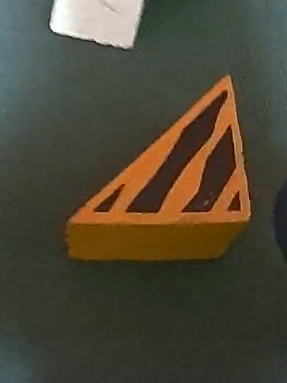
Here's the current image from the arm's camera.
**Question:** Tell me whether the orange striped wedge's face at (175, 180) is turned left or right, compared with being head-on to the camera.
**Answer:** Right

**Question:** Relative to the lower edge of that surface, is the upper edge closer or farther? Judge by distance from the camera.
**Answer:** Farther

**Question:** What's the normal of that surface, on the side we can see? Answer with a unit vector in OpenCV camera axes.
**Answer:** [0.11, -0.40, -0.91]

